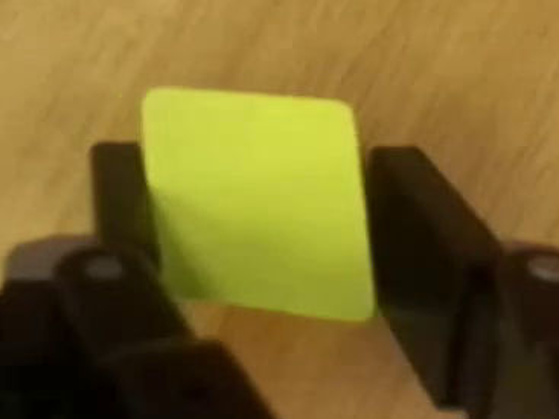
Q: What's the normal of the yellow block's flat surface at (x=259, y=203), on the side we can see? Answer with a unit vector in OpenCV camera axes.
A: [0.15, -0.15, -0.98]
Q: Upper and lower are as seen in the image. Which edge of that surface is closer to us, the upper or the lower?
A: lower
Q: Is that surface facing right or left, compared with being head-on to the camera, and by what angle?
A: 8 deg right
